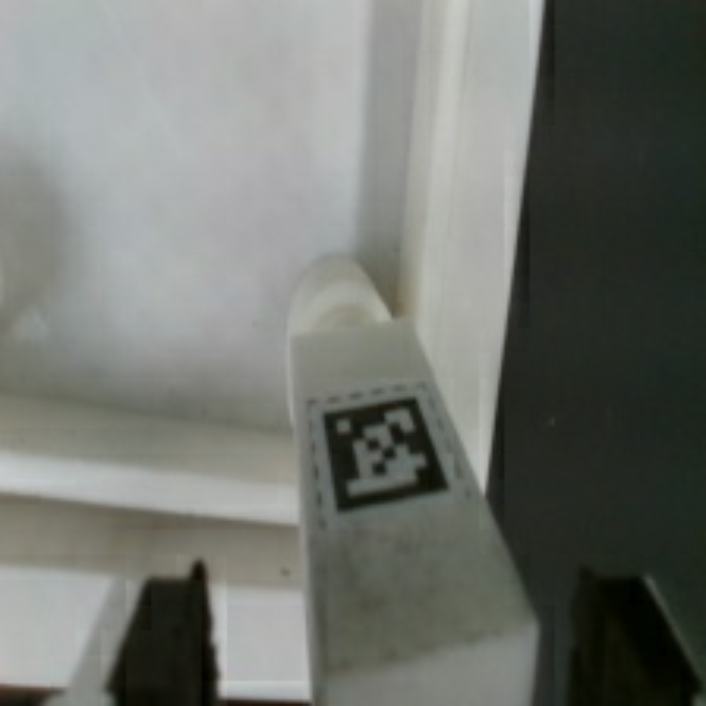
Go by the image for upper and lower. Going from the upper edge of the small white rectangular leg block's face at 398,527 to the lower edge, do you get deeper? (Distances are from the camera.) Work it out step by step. Normal (right, down, forward): x=-0.03, y=-0.91, z=-0.42
Result: no
